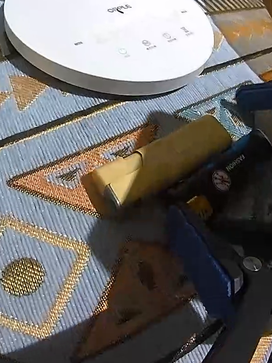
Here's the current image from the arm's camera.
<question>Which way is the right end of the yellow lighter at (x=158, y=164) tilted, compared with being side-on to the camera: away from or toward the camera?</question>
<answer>away</answer>
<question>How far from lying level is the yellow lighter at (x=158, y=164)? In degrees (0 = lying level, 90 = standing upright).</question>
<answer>1°</answer>
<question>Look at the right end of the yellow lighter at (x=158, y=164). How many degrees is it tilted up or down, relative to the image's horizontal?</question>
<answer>up by 30°</answer>
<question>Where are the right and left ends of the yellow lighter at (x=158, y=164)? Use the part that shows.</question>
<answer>(x=224, y=123) and (x=89, y=201)</answer>
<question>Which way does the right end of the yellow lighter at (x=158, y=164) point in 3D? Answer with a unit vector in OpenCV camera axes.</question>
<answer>x=0.80, y=-0.43, z=0.41</answer>
